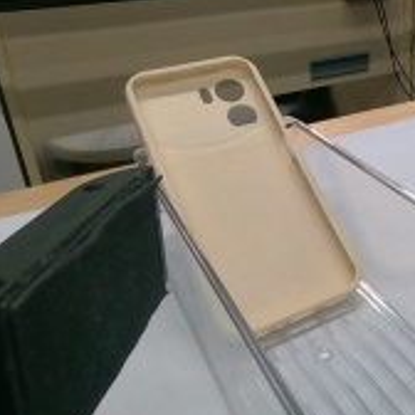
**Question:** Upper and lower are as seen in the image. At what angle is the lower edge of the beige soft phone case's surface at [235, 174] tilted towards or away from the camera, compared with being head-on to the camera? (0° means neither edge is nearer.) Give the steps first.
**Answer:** Normal (right, down, forward): x=0.01, y=-0.48, z=-0.88
Result: 32 degrees towards the camera.

